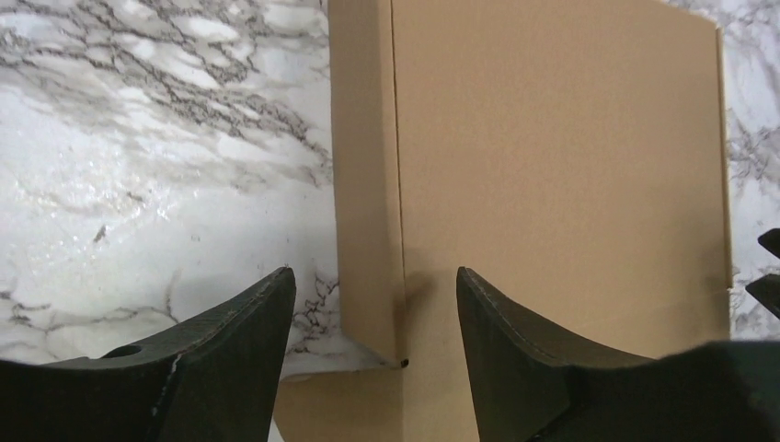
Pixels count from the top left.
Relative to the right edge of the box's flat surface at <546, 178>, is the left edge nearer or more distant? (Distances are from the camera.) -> Nearer
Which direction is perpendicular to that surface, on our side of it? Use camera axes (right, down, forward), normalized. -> [0.44, -0.04, -0.90]
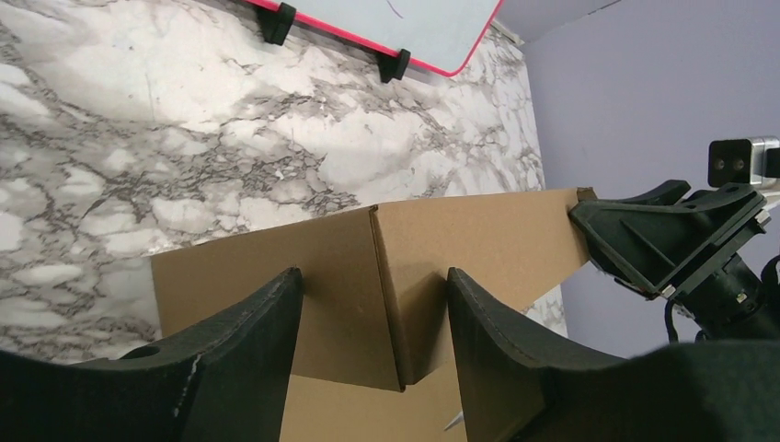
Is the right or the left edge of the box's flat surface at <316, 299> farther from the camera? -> Left
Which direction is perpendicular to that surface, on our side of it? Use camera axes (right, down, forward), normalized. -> [-0.64, 0.04, -0.77]
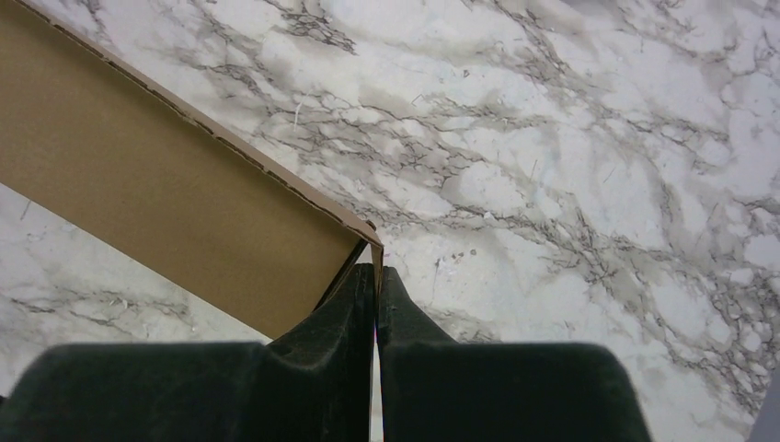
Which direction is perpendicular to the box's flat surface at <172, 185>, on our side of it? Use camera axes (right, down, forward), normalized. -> [0.11, 0.09, -0.99]
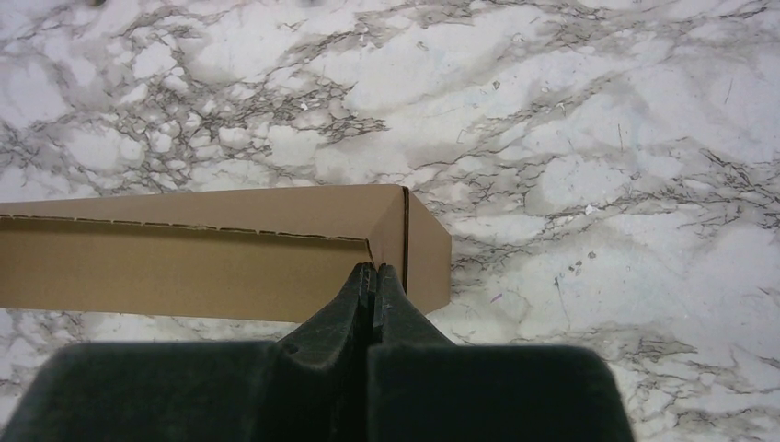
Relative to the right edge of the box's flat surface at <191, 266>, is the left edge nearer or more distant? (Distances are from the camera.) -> More distant
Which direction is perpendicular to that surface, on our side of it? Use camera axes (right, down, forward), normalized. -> [-0.22, 0.06, -0.97]
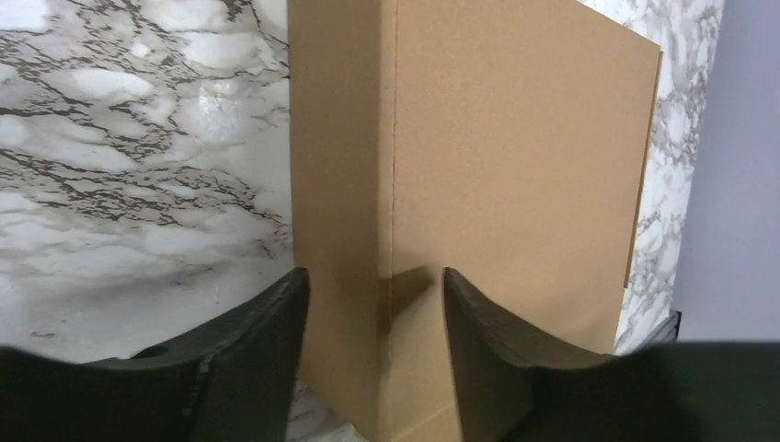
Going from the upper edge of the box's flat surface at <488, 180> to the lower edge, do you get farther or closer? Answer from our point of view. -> Farther
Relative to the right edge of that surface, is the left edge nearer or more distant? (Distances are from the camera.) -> Nearer
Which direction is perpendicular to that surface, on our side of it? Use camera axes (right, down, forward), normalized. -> [0.65, 0.17, -0.74]
